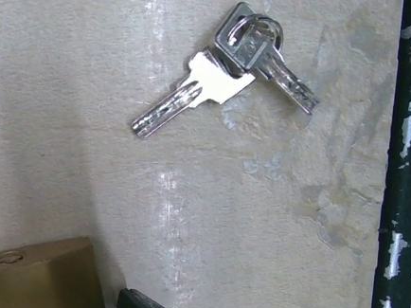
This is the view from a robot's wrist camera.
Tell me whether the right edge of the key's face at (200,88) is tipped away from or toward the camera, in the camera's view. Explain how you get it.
Normal (right, down, forward): (0.24, 0.12, -0.96)
Result: Away from the camera.
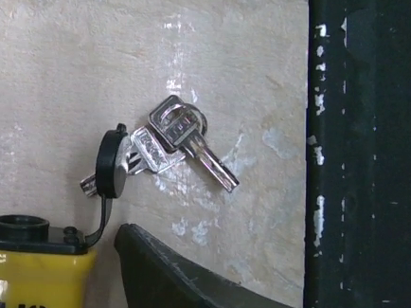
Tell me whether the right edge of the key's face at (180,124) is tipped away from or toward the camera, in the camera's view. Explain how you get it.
Normal (right, down, forward): (0.33, -0.15, -0.93)
Result: Away from the camera.
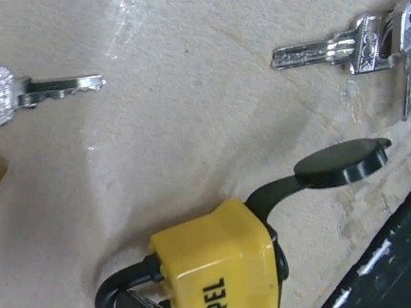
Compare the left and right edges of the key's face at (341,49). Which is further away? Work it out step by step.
Normal (right, down, forward): (0.43, 0.28, -0.86)
Result: The right edge.
